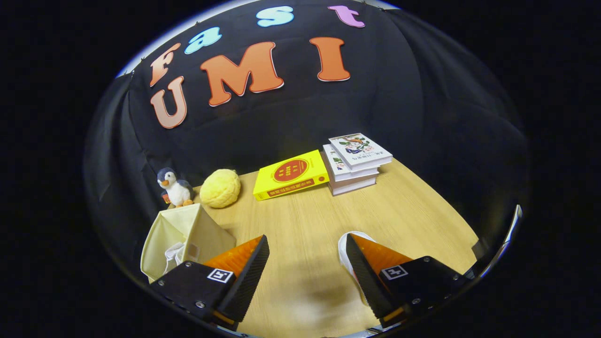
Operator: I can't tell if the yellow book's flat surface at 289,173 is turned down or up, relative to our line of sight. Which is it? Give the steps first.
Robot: Normal (right, down, forward): [-0.33, -0.77, -0.55]
Result: Up
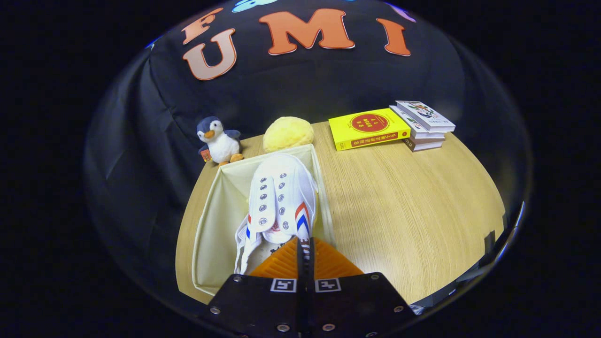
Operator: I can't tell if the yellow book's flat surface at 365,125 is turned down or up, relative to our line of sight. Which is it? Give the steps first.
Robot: Normal (right, down, forward): [-0.35, -0.62, -0.70]
Result: Up
